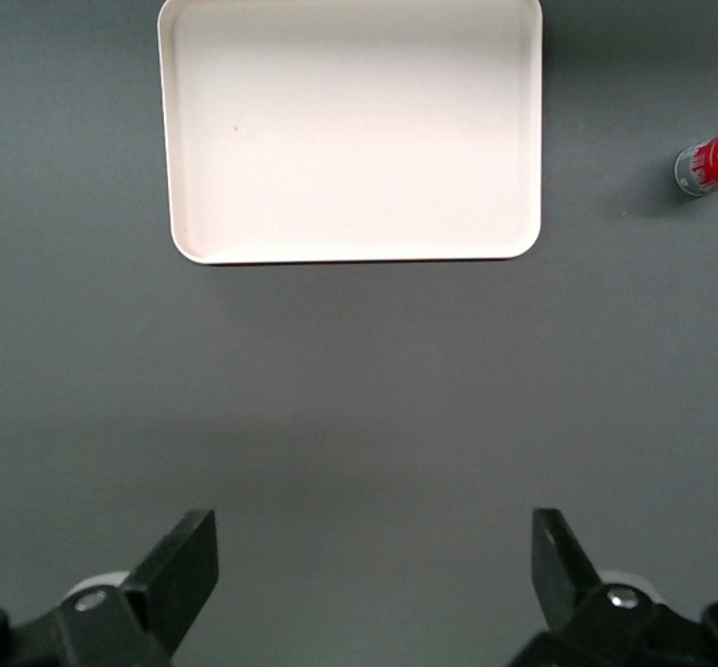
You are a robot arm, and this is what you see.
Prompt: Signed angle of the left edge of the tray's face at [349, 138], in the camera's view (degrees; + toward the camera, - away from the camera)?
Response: -6

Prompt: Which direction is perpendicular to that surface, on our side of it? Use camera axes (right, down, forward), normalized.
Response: (-0.09, 0.11, -0.99)

